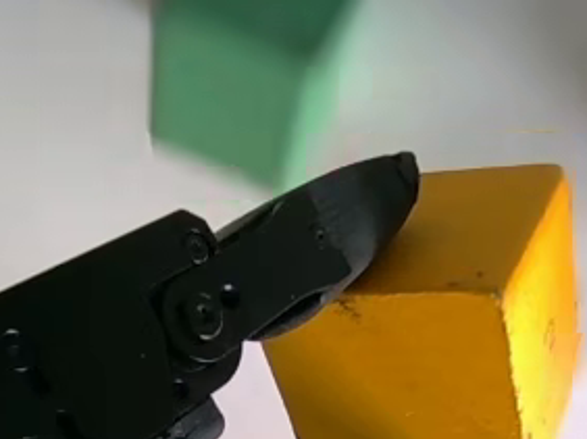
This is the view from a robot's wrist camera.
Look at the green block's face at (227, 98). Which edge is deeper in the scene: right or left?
left
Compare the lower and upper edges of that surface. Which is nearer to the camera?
upper
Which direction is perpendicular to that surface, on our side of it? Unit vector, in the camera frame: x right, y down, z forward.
x=-0.35, y=0.62, z=-0.70
